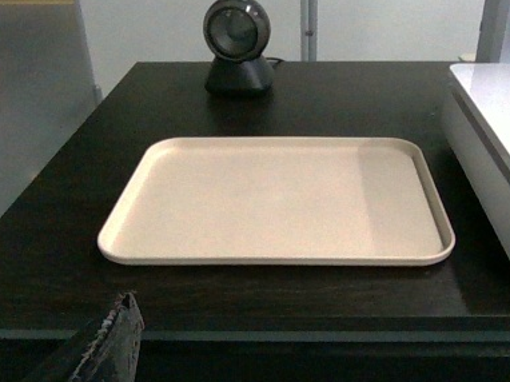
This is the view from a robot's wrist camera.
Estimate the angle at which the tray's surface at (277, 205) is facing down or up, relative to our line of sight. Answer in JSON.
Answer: {"direction": "up", "degrees": 57}
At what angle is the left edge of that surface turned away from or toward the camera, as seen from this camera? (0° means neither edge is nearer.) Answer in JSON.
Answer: {"direction": "away", "degrees": 4}
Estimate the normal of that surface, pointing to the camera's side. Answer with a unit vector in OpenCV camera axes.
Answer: [-0.06, -0.85, -0.52]
